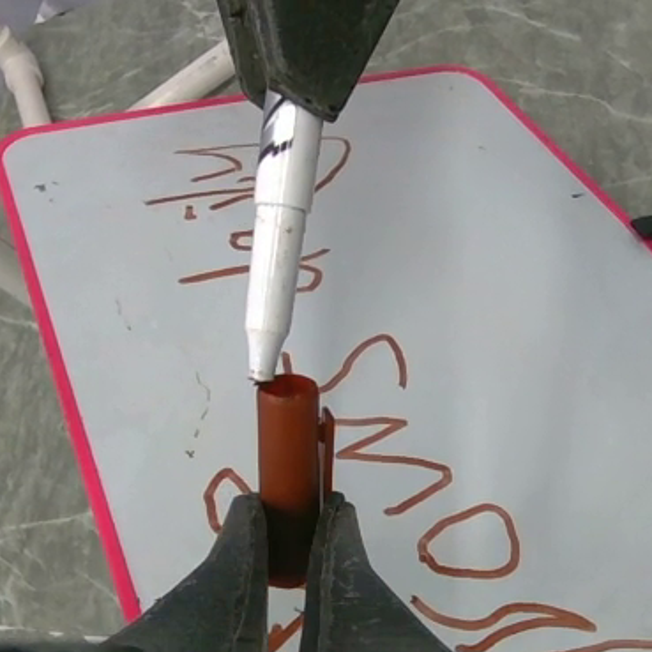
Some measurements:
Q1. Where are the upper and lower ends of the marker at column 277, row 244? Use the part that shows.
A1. column 295, row 95 and column 260, row 382

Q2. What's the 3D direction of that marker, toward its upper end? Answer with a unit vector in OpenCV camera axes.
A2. x=0.14, y=-0.99, z=-0.10

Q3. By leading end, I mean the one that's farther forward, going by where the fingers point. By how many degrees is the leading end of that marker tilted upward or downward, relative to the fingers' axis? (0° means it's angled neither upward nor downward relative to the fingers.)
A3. 52 deg up.

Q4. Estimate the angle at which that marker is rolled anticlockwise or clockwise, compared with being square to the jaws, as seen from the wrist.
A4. 10 deg clockwise.

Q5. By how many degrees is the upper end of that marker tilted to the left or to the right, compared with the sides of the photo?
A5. 7 deg right.

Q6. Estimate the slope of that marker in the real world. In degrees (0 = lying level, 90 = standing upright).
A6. 29 deg.

